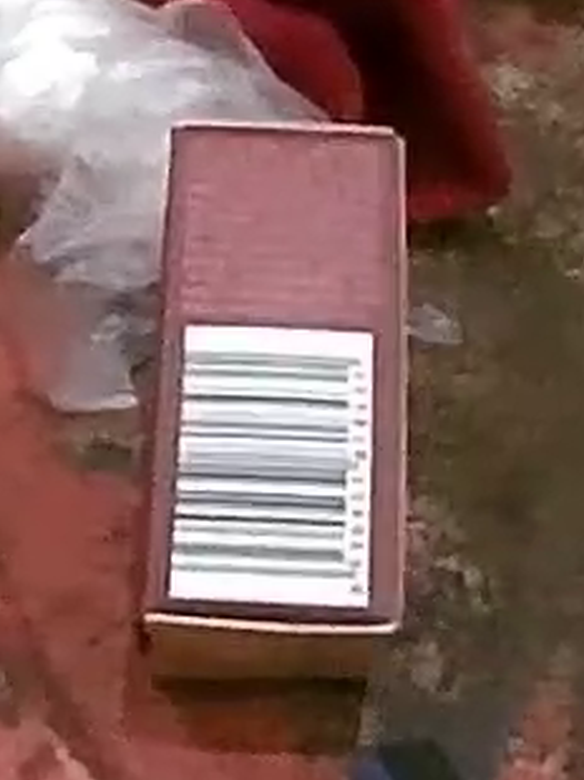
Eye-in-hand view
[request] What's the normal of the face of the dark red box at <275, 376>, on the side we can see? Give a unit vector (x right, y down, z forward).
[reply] (0.07, -0.36, -0.93)
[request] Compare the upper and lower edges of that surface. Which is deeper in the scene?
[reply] upper
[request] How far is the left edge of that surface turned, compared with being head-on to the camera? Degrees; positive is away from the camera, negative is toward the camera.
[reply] -4
